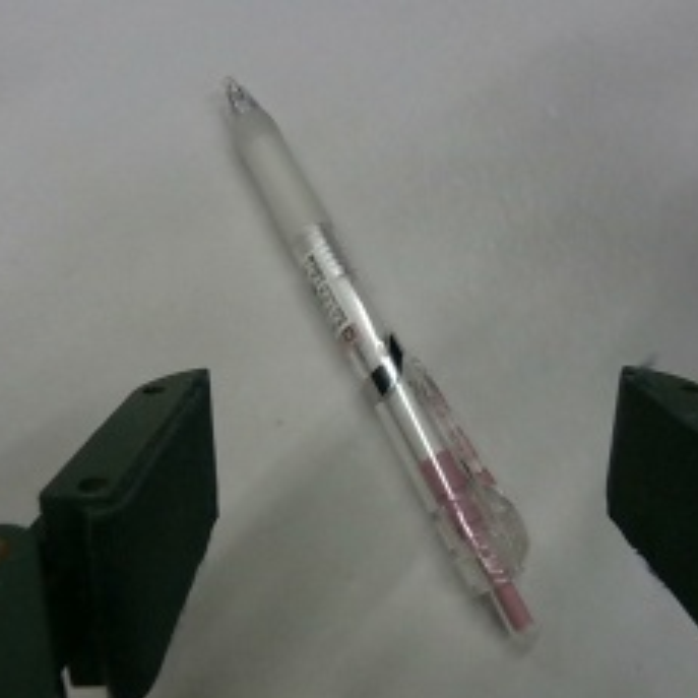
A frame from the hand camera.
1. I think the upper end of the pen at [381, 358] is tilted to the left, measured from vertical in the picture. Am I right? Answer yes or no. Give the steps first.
Ends: upper [221, 85]; lower [540, 631]
Result: yes
